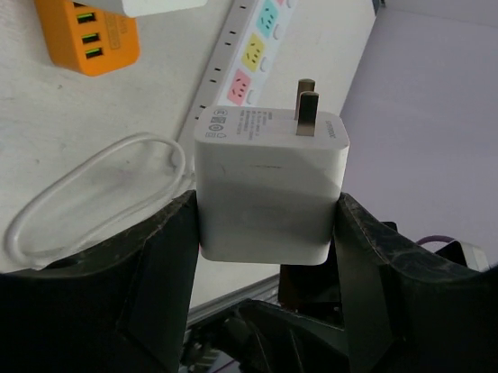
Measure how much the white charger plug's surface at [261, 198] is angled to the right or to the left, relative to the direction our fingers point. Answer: 2 deg right
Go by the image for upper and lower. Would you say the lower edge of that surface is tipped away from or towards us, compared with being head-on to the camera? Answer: away
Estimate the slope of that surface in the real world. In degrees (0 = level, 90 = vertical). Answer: 59 deg
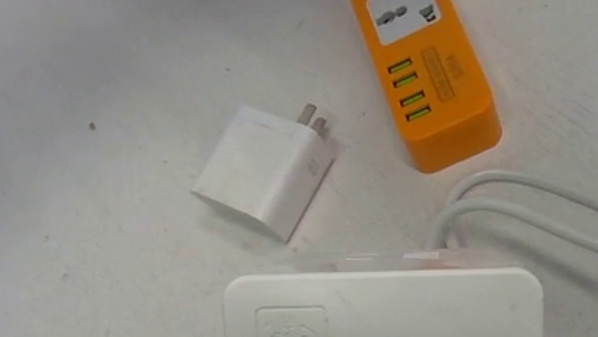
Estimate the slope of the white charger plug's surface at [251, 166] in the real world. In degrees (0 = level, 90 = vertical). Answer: 1 deg
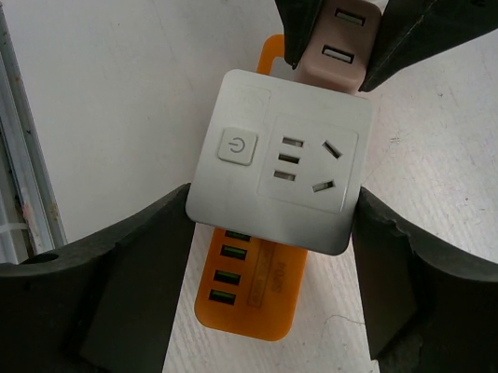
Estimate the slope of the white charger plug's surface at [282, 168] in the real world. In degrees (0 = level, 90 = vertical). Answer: 3 deg
